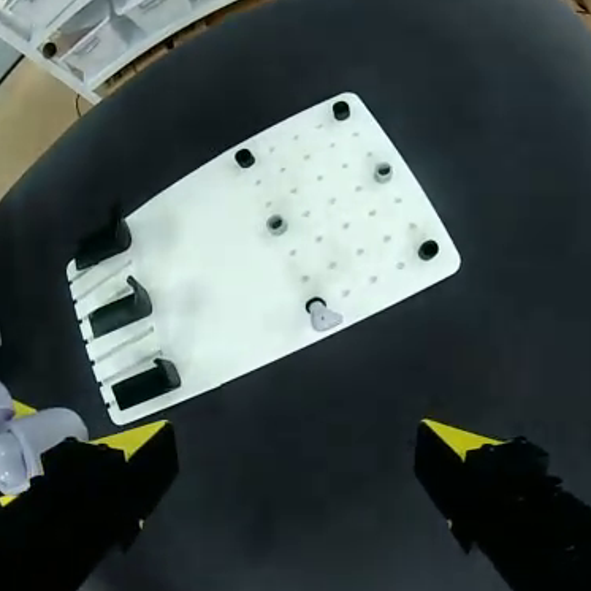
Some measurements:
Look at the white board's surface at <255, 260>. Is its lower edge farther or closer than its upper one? closer
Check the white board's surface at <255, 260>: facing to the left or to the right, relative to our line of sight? left
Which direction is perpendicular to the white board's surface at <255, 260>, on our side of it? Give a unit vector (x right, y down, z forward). [-0.20, -0.09, -0.98]
